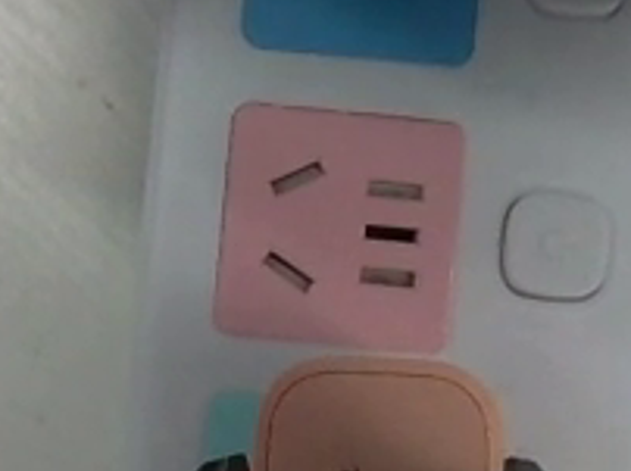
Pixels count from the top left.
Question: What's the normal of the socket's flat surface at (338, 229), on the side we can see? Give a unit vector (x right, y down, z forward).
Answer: (0.00, -0.12, -0.99)

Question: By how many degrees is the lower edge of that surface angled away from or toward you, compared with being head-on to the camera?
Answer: toward by 7 degrees

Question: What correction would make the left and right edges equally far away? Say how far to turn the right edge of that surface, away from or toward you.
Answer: turn it toward me by 1 degree

